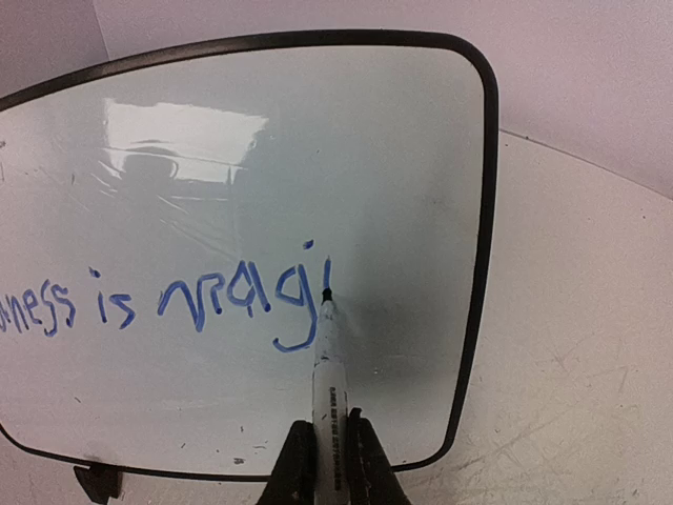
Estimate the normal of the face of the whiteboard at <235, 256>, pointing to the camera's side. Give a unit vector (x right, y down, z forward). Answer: x=0.07, y=0.37, z=-0.93
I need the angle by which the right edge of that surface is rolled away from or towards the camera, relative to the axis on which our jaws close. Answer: 3 degrees away from the camera
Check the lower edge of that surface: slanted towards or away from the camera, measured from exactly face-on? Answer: Away from the camera
